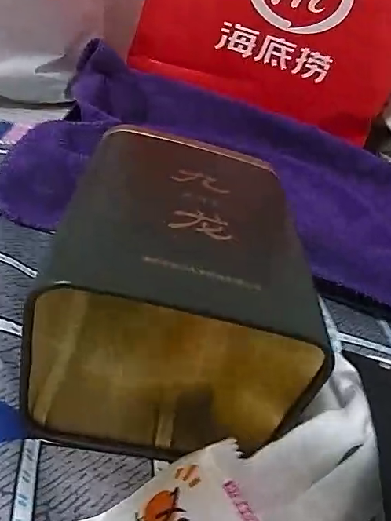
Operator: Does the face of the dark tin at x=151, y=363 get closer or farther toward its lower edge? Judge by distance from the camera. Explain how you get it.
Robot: Normal (right, down, forward): (-0.01, 0.55, -0.83)
Result: farther
